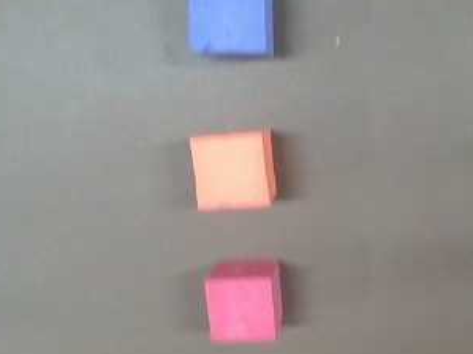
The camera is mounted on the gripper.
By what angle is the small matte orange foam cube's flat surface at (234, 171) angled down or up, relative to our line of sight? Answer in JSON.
{"direction": "down", "degrees": 9}
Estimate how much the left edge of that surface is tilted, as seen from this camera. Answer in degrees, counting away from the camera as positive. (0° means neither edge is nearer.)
10
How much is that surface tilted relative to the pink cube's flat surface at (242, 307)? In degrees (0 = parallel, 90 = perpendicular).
1 degree
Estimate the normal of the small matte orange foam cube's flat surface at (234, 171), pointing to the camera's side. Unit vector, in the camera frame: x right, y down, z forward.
(-0.16, 0.16, -0.97)
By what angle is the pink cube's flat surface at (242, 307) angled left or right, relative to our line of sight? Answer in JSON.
{"direction": "left", "degrees": 10}
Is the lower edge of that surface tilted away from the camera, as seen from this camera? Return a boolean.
true
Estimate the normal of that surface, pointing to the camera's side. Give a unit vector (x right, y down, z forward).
(-0.17, 0.15, -0.97)
